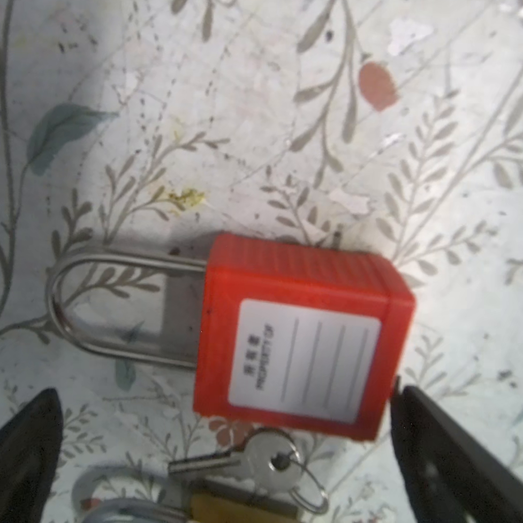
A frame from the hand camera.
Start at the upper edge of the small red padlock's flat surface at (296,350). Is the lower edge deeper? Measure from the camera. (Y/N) Y
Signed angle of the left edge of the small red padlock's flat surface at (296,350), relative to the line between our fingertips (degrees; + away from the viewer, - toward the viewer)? 5
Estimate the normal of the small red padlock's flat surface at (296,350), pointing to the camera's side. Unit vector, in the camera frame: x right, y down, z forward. (0.02, 0.42, -0.91)
